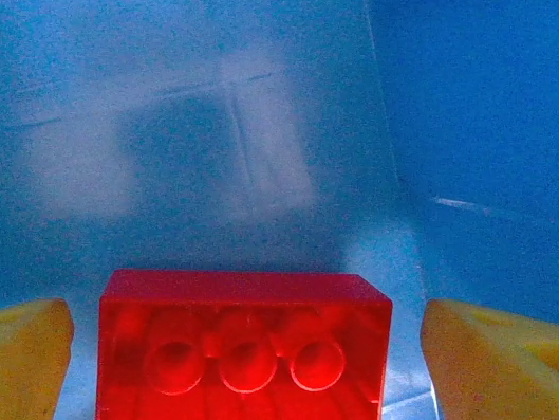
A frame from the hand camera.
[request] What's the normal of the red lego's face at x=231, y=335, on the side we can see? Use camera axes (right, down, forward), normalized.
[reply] x=0.19, y=0.11, z=-0.98
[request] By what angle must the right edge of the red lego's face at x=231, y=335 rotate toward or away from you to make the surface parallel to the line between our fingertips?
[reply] Turn it 7° toward me.
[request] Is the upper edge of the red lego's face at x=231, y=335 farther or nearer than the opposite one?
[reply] Nearer.
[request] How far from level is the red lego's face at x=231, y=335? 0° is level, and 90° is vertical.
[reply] 5°.
